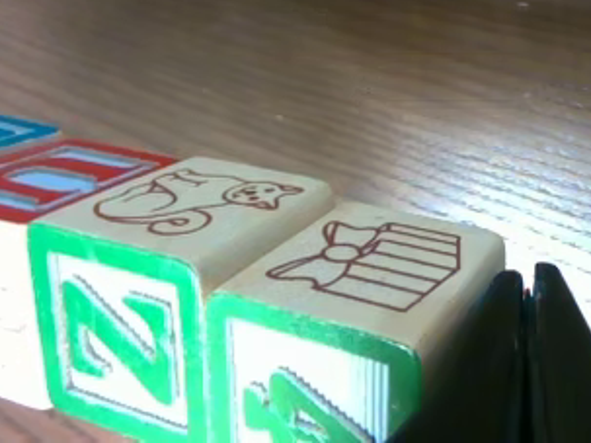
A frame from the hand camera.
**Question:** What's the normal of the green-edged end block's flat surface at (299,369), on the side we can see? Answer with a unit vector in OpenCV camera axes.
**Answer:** (-0.53, 0.32, -0.78)

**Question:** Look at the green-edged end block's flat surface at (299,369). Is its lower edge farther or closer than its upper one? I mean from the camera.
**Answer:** Farther

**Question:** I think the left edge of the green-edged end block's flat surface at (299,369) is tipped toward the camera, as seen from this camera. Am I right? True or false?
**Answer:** False

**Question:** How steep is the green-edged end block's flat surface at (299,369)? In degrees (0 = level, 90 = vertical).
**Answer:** 9°

